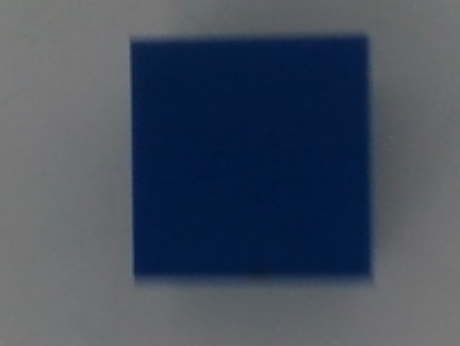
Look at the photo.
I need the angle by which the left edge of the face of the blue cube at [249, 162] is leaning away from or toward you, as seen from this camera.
4 degrees away
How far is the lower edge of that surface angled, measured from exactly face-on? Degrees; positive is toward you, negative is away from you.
7
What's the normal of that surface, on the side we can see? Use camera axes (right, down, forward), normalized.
(-0.09, -0.12, -0.99)
